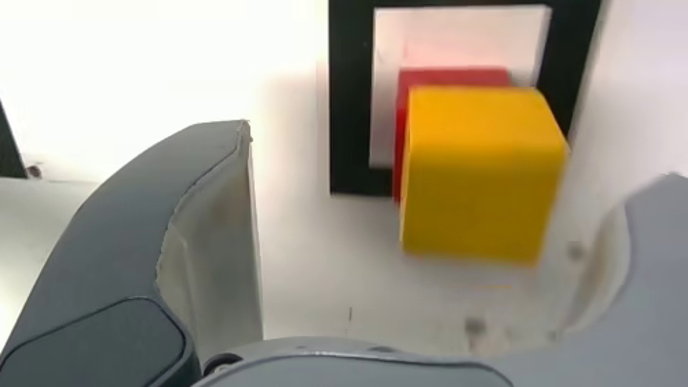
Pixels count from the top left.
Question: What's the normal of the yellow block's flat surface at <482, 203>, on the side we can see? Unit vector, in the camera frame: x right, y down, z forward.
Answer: x=-0.10, y=0.54, z=-0.83

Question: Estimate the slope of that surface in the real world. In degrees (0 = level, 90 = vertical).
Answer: 0°

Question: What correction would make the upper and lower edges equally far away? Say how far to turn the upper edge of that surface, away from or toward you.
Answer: Turn it away from me by 34°

